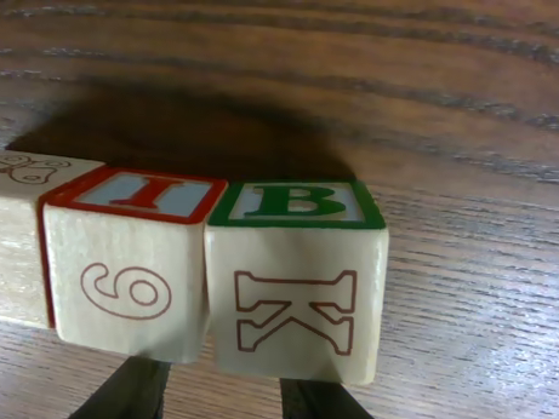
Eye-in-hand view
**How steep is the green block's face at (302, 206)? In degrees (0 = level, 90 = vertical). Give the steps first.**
Normal (right, down, forward): (0.01, -0.94, -0.34)
Up: (-0.05, 0.33, -0.94)
Result: 89°.

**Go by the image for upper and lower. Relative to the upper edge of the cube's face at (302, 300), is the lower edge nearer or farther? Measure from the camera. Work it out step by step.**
Normal (right, down, forward): (-0.03, 0.29, -0.96)
Result: Farther.

